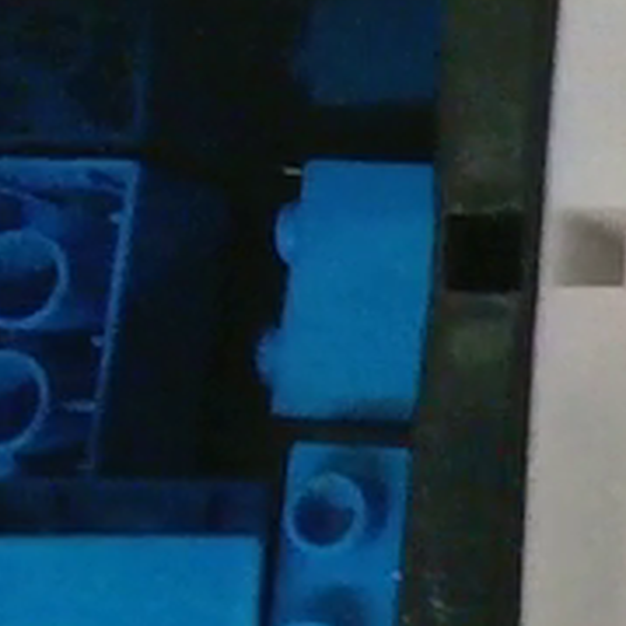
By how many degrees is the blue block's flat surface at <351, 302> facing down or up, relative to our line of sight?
12° up
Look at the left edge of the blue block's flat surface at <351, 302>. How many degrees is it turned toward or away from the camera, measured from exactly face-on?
32° away
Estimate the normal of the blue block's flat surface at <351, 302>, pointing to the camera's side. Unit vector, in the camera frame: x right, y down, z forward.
(-0.55, -0.18, -0.82)
